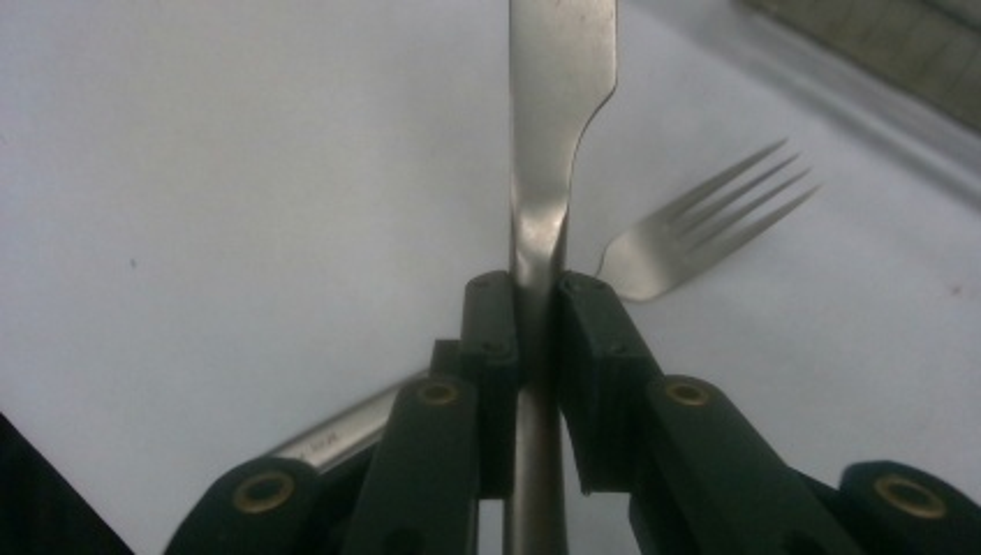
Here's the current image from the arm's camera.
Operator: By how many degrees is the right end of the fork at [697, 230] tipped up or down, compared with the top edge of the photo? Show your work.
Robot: Ends: right [807, 168]; left [602, 284]
Result: 30° up
